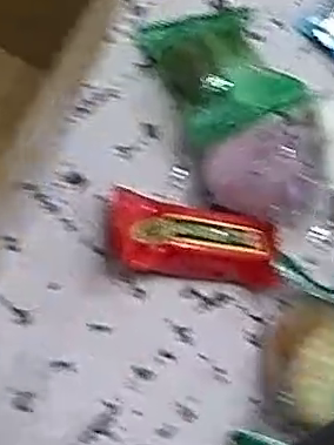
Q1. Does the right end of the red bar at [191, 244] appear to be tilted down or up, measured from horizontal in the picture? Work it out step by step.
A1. Ends: right [281, 262]; left [100, 225]
Result: Down.

